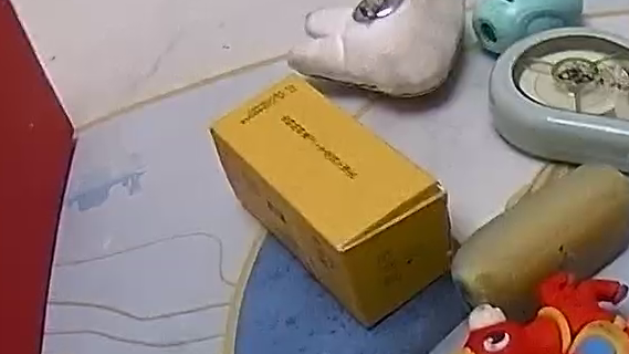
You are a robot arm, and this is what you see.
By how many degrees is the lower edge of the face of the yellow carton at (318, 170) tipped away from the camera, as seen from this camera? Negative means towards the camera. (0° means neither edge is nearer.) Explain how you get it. Normal (right, down, forward): [-0.26, -0.70, -0.67]
Result: -47
